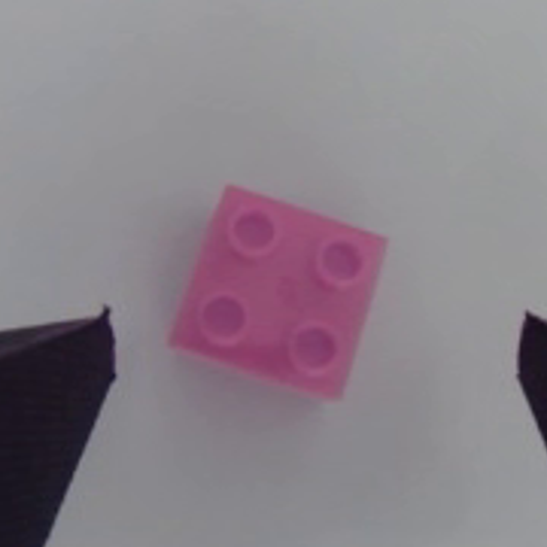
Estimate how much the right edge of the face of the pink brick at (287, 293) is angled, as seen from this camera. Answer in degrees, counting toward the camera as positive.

-5

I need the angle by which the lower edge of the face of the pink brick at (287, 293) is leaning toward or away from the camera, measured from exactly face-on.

8 degrees toward.

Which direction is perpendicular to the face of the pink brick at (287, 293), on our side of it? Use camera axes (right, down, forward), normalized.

x=0.07, y=-0.16, z=-0.98

